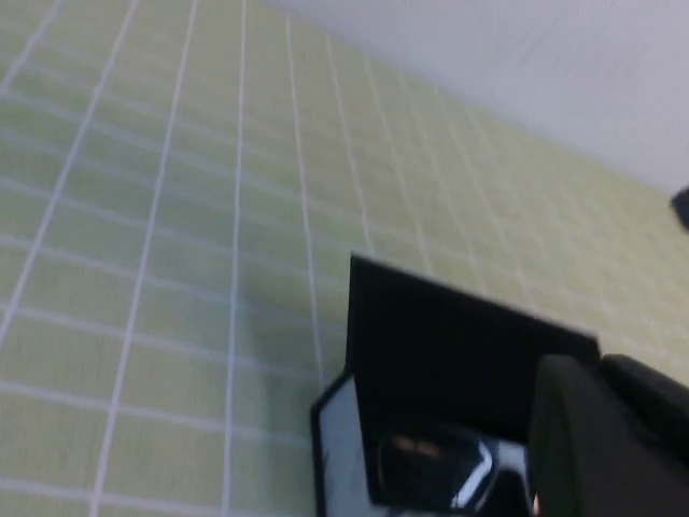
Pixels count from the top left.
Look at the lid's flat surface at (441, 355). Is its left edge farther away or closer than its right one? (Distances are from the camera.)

closer

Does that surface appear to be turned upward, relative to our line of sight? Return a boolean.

true

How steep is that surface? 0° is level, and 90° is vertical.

27°

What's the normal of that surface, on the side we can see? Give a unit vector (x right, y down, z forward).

x=0.50, y=-0.31, z=-0.81

